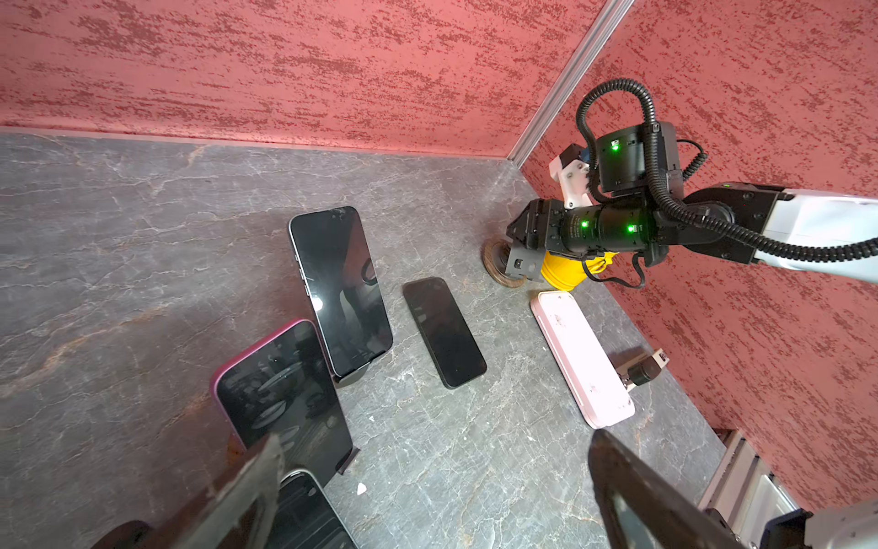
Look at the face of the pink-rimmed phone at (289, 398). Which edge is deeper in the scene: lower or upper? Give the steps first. Normal (right, down, forward): [0.84, 0.18, -0.51]
Result: The lower edge
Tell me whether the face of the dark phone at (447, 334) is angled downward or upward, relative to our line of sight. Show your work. Normal (right, down, forward): [0.38, -0.55, -0.74]
Result: Upward
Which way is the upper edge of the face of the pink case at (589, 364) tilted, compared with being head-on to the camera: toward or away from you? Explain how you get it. Normal (right, down, forward): [0.39, -0.57, -0.73]
Result: Away from me
